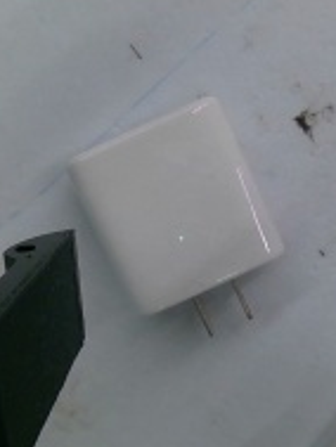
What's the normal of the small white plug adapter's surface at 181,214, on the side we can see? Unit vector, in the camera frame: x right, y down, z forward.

[-0.06, 0.04, -1.00]

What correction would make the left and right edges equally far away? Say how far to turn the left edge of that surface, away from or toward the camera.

Turn it toward the camera by 2 degrees.

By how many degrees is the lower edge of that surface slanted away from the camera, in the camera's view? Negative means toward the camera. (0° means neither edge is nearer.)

1

